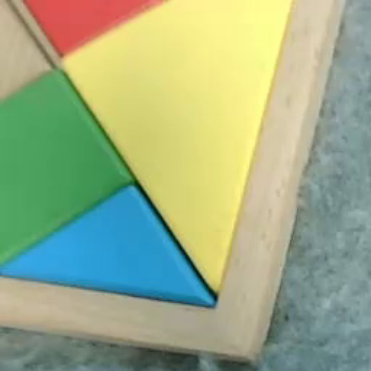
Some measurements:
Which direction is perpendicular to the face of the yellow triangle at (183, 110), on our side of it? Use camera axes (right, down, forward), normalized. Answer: (-0.34, -0.40, -0.85)
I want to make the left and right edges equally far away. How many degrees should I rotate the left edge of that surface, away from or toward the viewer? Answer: turn it toward the viewer by 22°
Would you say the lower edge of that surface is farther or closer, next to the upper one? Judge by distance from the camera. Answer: closer
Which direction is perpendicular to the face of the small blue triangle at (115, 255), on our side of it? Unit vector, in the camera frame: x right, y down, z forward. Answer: (-0.36, -0.40, -0.84)
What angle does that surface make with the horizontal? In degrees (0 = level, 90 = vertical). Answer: 2°
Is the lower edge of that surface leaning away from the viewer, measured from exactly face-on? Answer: no
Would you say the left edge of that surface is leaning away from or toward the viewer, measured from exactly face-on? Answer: away
